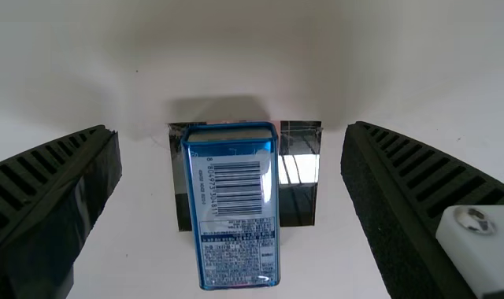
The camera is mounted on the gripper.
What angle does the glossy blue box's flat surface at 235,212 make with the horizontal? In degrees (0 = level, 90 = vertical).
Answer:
2 degrees
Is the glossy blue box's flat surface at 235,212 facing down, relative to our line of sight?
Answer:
Yes
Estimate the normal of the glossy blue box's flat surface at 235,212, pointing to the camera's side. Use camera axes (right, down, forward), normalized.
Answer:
[0.02, 0.44, -0.90]
